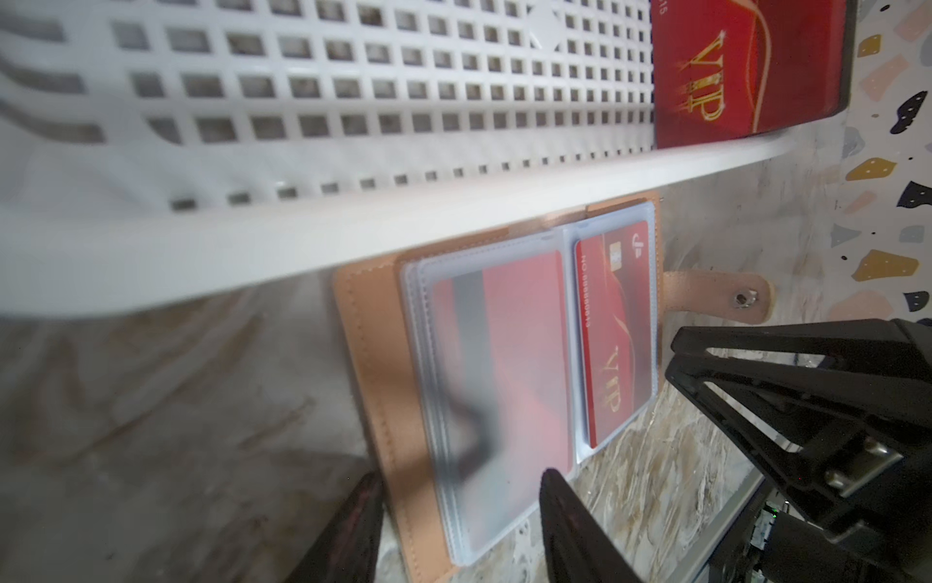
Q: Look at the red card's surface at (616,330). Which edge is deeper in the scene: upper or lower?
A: lower
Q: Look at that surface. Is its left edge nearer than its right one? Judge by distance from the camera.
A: yes
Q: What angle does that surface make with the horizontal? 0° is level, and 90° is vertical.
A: 1°
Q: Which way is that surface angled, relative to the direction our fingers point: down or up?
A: up
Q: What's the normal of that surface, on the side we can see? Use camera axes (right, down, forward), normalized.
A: x=0.59, y=0.08, z=-0.80
